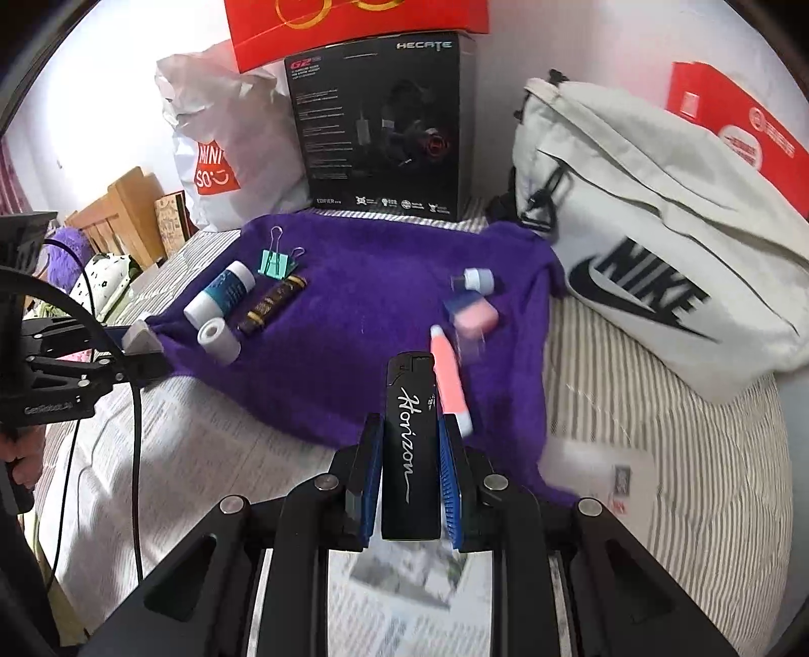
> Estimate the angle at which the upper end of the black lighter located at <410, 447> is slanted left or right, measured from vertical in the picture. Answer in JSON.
{"direction": "left", "degrees": 1}
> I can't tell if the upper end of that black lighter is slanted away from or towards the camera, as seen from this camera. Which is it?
away
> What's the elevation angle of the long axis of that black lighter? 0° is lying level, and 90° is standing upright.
0 degrees
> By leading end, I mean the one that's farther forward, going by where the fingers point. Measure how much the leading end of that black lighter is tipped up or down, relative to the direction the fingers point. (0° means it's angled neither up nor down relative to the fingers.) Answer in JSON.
{"direction": "up", "degrees": 37}
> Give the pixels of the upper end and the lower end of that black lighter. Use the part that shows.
<409, 352> and <412, 540>
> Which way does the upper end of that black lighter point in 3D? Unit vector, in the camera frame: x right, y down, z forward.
(0.00, -0.76, 0.66)
